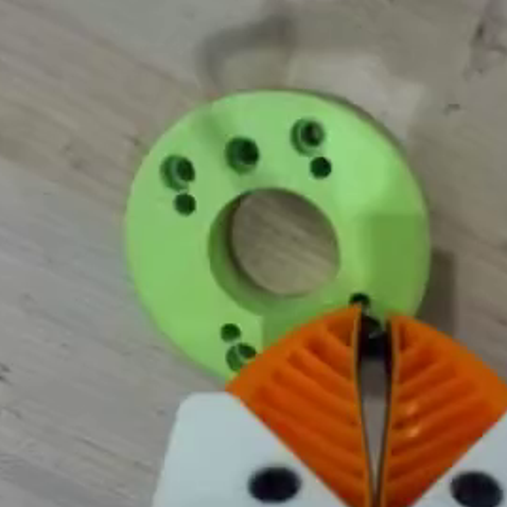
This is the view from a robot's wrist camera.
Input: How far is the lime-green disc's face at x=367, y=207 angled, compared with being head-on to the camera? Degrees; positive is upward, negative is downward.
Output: -9
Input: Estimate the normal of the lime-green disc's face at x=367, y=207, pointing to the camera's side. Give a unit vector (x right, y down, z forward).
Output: (-0.21, 0.23, -0.95)
